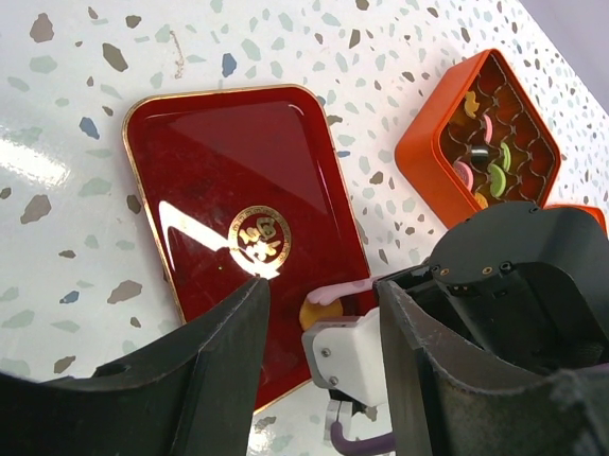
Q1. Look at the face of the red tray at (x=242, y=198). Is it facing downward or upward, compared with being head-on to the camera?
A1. upward

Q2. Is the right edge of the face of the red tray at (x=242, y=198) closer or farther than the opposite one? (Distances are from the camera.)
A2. farther

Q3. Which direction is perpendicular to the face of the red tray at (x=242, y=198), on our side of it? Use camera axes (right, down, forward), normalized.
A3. [0.50, -0.09, -0.86]

